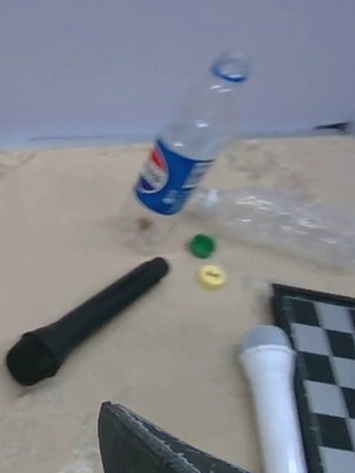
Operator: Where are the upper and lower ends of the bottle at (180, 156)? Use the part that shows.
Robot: (241, 54) and (128, 244)
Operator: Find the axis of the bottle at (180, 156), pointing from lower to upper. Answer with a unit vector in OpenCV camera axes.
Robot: [0.44, -0.67, -0.60]
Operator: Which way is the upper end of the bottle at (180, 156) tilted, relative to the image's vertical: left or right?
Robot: Right.
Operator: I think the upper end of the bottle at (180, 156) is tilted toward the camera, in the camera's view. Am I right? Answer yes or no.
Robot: Yes.
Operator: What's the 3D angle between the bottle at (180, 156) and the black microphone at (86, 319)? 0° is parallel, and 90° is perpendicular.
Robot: 88°.
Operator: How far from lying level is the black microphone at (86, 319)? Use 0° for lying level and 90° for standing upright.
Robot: 6°.
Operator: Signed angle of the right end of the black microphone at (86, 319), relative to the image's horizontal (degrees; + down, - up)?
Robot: -35
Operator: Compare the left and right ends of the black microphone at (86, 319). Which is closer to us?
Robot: Left.
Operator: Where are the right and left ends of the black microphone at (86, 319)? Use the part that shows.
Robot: (167, 262) and (9, 373)
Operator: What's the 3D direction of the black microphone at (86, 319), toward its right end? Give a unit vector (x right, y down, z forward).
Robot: [0.50, -0.34, 0.80]
